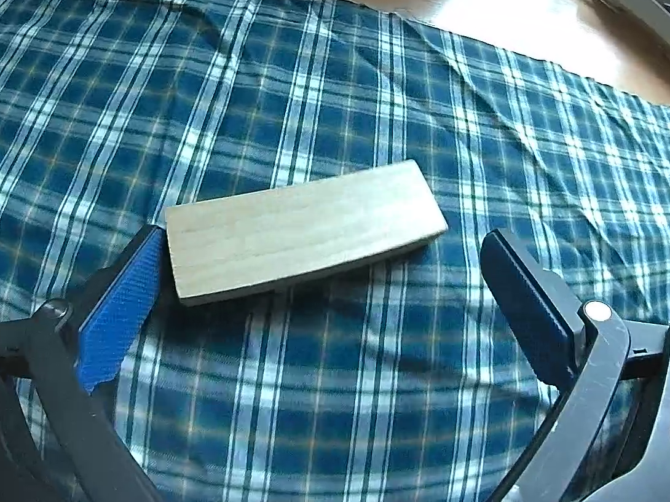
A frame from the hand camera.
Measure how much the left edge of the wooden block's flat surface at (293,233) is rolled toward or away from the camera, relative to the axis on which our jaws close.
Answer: Toward the camera by 7°.
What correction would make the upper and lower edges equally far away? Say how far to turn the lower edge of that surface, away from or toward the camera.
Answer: Turn it away from the camera by 21°.
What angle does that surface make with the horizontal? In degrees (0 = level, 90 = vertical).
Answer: 4°.
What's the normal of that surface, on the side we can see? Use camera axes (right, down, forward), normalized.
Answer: (0.16, -0.33, -0.93)
